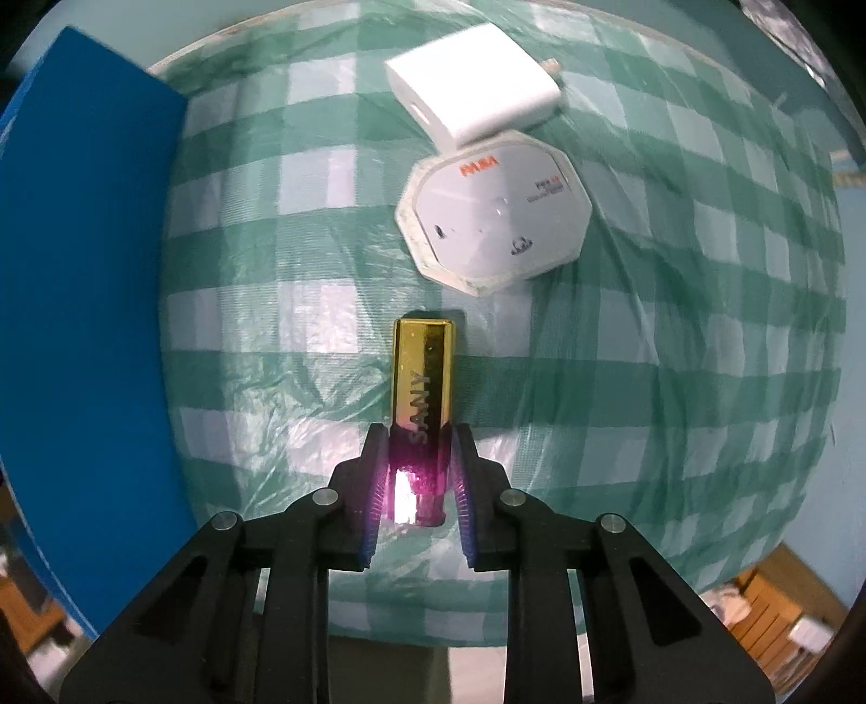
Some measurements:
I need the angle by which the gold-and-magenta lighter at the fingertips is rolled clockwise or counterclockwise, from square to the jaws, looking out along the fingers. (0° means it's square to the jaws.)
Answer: clockwise by 1 deg
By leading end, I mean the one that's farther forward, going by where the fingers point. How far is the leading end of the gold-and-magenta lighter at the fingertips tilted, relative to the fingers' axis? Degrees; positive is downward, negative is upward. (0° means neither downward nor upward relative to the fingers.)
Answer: -75
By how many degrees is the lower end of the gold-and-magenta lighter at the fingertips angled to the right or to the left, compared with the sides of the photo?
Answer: to the left by 1 deg
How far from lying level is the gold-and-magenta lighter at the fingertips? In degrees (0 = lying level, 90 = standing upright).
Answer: 8 deg
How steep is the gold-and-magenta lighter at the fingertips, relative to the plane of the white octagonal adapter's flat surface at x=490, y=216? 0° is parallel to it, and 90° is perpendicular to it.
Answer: 8 deg
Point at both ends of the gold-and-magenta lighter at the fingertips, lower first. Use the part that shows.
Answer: x=419, y=526 and x=422, y=318
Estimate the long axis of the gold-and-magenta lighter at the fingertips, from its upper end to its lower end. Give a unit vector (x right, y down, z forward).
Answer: (-0.01, 1.00, 0.01)
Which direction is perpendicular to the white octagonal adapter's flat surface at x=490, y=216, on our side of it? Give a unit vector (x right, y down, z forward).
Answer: (-0.03, 0.15, -0.99)
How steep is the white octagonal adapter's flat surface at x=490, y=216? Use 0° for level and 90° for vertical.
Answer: 0 deg
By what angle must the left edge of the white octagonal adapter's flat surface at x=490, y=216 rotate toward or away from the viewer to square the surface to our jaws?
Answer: turn it toward the viewer by 4 deg
